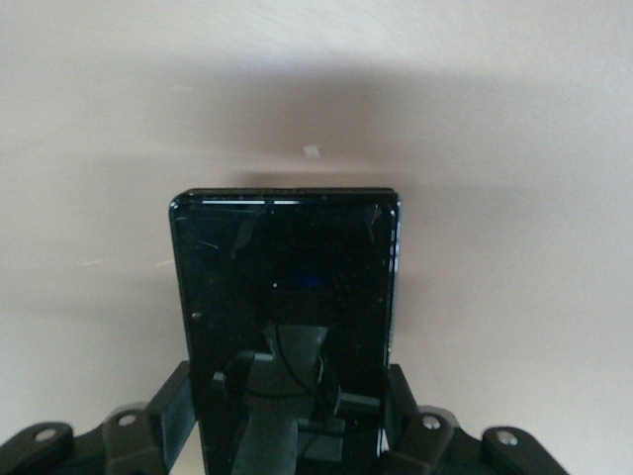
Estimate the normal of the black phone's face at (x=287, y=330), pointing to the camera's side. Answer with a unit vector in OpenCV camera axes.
x=-0.05, y=0.29, z=-0.96
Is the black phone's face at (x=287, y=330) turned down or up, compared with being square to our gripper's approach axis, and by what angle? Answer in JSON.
{"direction": "down", "degrees": 10}
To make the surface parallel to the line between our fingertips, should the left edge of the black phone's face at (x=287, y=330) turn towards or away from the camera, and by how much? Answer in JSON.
{"turn": "towards", "degrees": 3}
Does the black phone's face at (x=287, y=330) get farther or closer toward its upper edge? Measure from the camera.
closer
